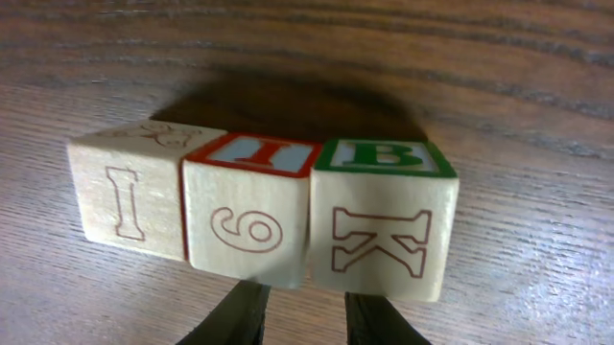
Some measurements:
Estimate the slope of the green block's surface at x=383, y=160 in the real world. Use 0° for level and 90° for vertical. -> 90 degrees
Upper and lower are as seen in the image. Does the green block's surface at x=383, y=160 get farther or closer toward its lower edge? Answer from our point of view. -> Closer
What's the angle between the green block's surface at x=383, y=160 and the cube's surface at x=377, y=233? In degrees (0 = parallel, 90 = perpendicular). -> 88 degrees
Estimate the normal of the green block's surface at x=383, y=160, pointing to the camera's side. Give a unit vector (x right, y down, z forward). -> x=0.00, y=-0.94, z=-0.35
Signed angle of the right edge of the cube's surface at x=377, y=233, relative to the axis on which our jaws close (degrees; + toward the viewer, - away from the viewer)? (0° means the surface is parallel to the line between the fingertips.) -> 10
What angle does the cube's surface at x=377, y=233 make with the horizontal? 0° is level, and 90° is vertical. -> 3 degrees
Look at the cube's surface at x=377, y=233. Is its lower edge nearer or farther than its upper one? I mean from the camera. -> Farther
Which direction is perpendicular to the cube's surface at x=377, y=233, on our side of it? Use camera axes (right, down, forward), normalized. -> x=-0.17, y=0.30, z=-0.94
